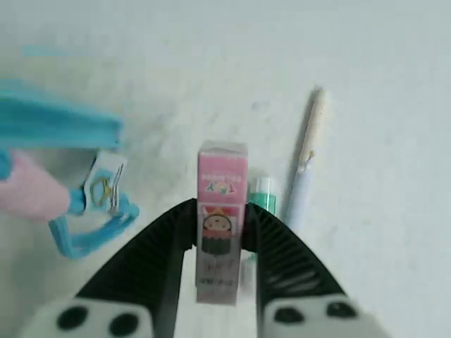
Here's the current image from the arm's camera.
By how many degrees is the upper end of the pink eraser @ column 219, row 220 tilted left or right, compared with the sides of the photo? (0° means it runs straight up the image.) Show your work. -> Ends: upper column 220, row 141; lower column 218, row 305
Result: Right by 1°
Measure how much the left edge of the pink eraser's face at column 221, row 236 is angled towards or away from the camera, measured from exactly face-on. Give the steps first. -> Normal (right, down, forward): (-0.01, 0.28, -0.96)
Result: Away by 1°
